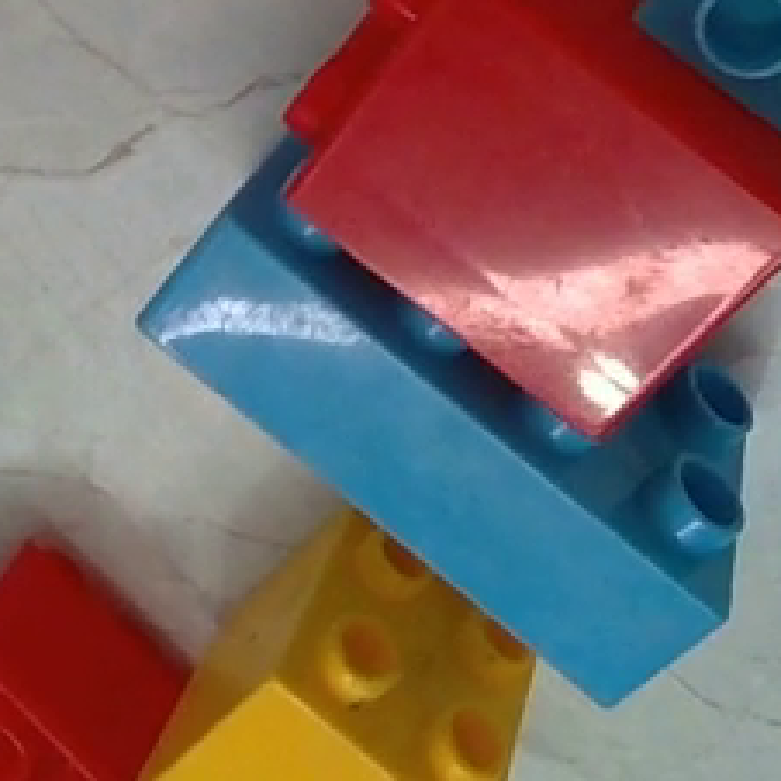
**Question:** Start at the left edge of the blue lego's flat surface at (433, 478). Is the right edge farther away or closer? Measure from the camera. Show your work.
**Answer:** Normal (right, down, forward): [-0.28, 0.59, -0.75]
Result: Closer.

